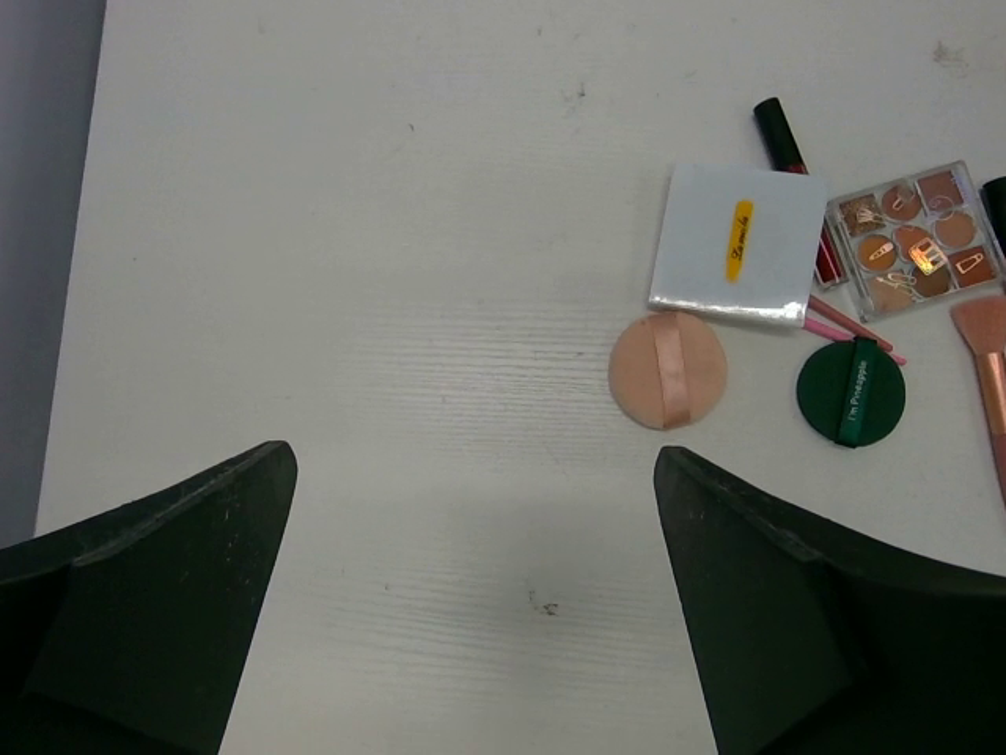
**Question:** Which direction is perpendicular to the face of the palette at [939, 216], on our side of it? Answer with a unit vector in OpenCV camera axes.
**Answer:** x=-0.07, y=-0.14, z=-0.99

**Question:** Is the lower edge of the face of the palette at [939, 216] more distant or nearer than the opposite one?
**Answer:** Nearer.

